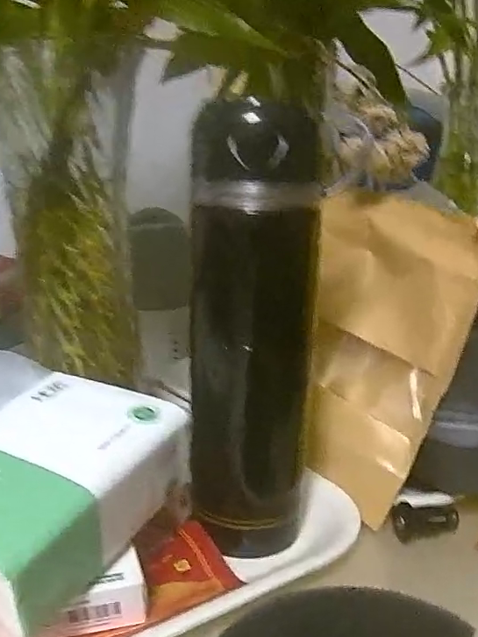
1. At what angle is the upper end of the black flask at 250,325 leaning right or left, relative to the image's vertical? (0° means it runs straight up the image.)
2° right
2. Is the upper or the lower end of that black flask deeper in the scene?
lower
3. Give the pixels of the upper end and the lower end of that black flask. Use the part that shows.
257,97 and 240,558
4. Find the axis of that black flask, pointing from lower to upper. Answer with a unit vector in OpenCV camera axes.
x=0.03, y=-0.97, z=-0.26
